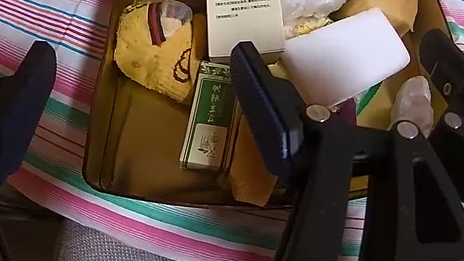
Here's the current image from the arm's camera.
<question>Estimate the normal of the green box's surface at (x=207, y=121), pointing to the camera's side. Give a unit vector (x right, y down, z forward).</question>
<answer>x=0.11, y=-0.24, z=-0.96</answer>
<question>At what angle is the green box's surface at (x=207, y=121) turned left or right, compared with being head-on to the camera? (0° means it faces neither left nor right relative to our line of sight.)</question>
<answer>right by 3°</answer>
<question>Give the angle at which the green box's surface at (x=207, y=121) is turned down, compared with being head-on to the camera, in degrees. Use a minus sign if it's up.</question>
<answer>-15</answer>
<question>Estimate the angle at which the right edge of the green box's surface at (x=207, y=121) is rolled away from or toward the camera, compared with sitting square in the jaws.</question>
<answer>toward the camera by 8°</answer>
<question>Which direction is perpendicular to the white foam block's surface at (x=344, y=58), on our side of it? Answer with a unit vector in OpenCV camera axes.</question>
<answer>x=0.15, y=-0.17, z=-0.97</answer>
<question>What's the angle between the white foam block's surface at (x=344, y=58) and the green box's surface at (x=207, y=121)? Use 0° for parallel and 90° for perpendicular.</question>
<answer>4°</answer>
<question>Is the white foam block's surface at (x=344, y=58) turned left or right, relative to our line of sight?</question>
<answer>right</answer>
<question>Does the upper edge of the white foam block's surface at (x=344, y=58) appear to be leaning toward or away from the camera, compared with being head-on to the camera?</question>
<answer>away from the camera</answer>
